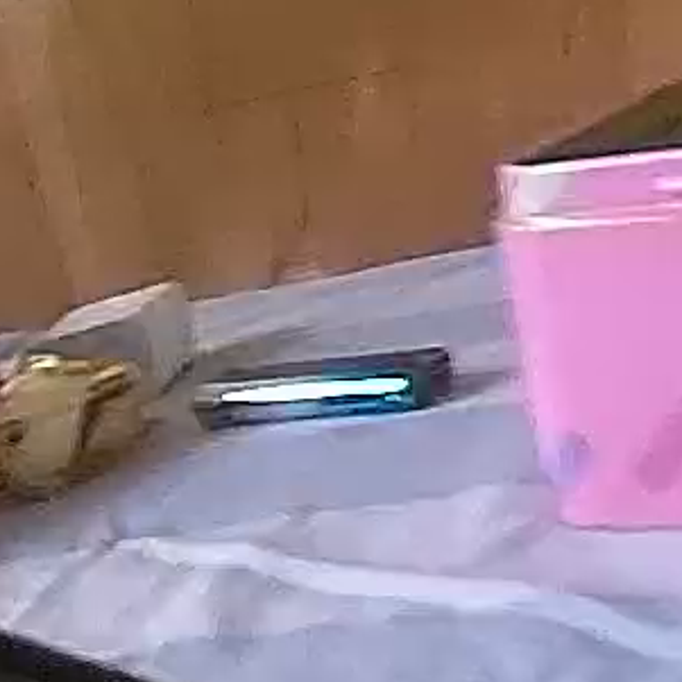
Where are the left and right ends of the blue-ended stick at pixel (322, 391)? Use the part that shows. (191, 405) and (454, 379)
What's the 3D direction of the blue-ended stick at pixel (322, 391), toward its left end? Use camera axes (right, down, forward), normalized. [-0.77, 0.07, 0.64]
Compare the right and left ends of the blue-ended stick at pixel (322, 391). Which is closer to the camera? right
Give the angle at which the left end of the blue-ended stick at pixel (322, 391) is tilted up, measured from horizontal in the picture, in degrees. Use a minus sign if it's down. -6
